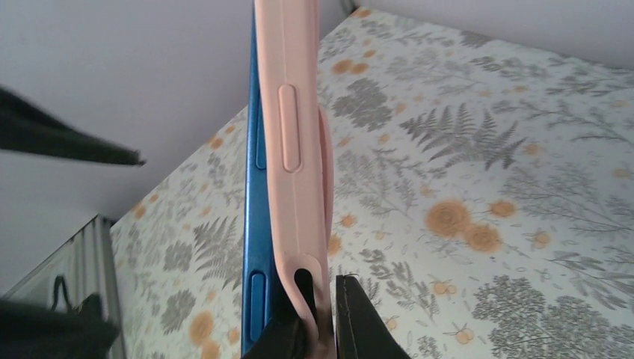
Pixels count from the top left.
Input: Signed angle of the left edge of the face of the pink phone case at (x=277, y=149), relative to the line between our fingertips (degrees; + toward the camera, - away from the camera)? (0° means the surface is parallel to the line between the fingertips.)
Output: 9
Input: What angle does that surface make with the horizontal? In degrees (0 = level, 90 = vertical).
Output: 52°
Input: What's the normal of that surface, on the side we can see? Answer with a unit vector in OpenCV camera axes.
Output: [0.12, 0.08, -0.99]
